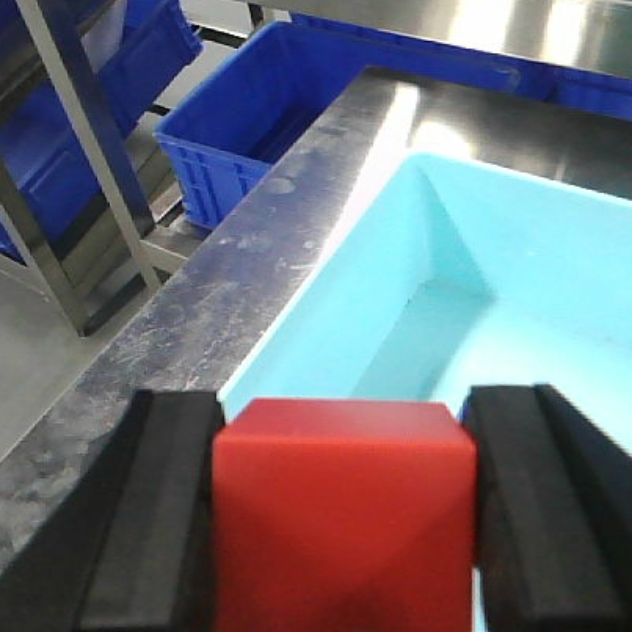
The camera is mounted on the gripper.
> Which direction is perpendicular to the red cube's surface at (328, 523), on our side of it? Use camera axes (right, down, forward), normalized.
(-0.01, 0.29, -0.96)
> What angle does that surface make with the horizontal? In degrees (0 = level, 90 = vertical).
57 degrees
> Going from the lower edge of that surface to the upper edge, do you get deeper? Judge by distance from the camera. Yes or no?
no
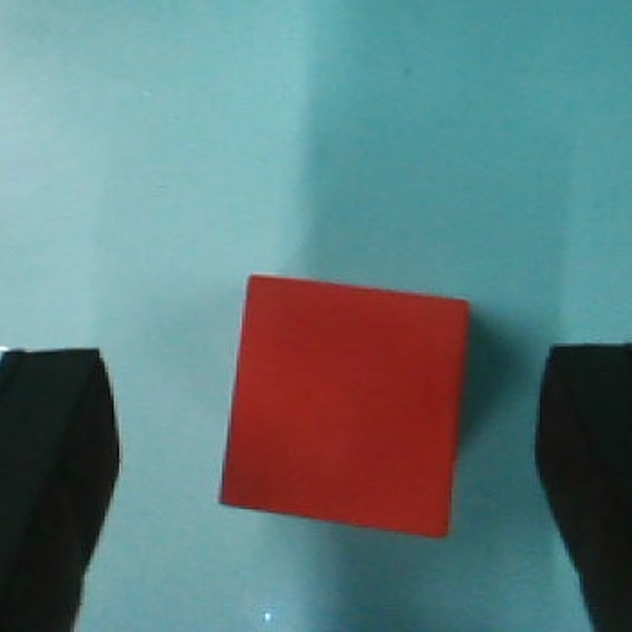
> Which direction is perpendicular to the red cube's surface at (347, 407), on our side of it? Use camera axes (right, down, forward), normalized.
(-0.09, -0.01, -1.00)
